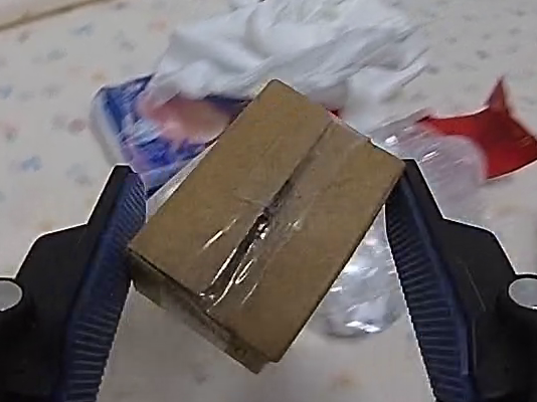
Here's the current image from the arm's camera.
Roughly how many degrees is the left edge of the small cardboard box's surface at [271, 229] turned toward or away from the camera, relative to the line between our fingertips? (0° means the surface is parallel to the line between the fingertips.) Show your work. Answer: Normal (right, down, forward): x=0.18, y=-0.34, z=-0.92
Line between the fingertips: x=1.00, y=0.00, z=0.03
Result: toward by 9 degrees
